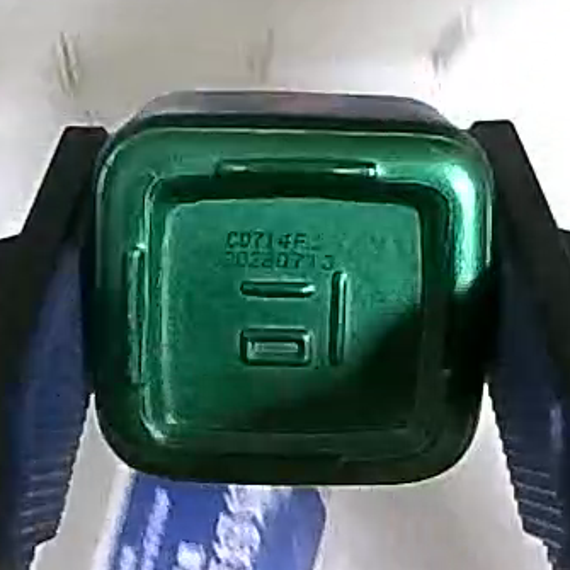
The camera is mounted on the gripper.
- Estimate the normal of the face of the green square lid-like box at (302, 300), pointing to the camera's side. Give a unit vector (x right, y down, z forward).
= [0.00, 0.25, -0.97]
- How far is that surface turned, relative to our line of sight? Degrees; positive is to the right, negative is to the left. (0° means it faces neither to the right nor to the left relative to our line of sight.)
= 1
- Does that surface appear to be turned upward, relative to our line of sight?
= No.
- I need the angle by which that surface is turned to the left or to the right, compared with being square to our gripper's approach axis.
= Left by 1 deg.
